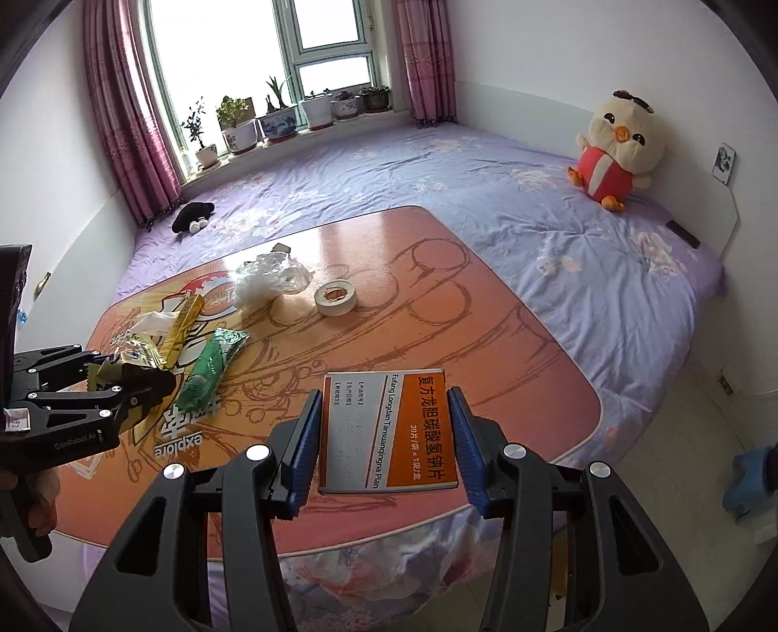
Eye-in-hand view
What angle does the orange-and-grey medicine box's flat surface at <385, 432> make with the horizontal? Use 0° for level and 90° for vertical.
9°
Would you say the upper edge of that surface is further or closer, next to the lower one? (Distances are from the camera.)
further
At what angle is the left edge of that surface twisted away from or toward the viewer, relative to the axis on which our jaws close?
away by 2°
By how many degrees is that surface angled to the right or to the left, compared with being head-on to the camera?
left by 3°
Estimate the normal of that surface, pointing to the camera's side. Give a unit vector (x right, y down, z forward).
(-0.04, -0.60, -0.80)
